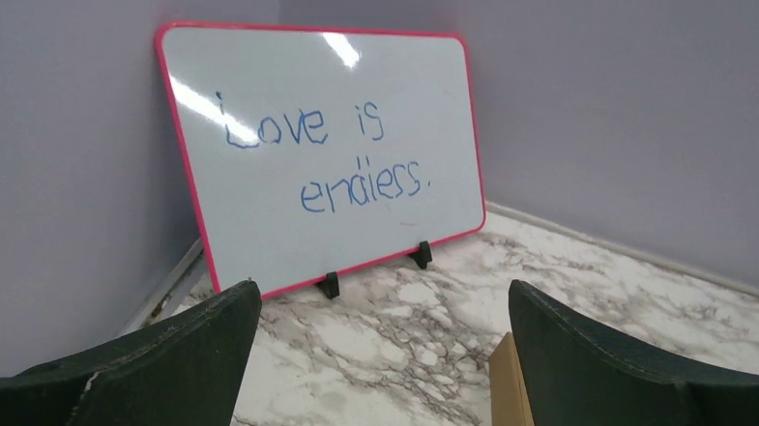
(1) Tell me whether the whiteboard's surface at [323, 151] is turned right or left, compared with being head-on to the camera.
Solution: Right.
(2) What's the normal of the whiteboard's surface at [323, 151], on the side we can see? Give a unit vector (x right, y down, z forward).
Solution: (0.53, 0.02, -0.85)
